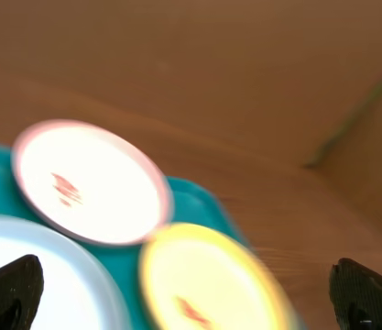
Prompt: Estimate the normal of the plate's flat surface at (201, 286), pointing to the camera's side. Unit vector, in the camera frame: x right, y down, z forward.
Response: (0.51, -0.75, -0.43)

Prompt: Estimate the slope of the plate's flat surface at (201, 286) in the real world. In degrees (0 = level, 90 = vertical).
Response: 2°

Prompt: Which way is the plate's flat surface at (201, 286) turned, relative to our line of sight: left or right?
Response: right

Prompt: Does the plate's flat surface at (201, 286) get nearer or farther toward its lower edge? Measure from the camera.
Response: nearer

